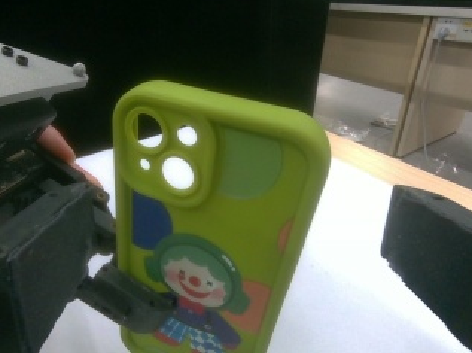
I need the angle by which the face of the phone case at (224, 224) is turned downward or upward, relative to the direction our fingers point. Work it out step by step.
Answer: Normal (right, down, forward): (-0.30, 0.47, -0.83)
Fingers: (-0.09, -0.31, 0.95)
Result: down by 12 deg
